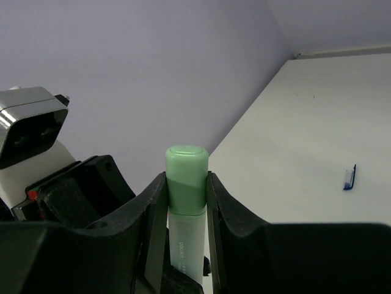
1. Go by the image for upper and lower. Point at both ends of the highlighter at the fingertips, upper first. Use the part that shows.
x=190, y=145 and x=185, y=283
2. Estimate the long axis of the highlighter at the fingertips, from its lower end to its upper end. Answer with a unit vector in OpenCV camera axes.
x=0.04, y=-0.91, z=-0.41
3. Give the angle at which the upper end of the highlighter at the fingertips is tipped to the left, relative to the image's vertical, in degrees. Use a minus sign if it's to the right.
-2
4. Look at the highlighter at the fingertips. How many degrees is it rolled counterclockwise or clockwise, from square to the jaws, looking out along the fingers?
4 degrees CW
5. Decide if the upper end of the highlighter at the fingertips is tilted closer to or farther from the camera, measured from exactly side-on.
closer
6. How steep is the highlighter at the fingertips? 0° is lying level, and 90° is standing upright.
47 degrees
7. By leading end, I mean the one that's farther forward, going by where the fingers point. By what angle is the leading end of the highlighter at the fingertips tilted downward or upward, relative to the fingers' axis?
64 degrees up
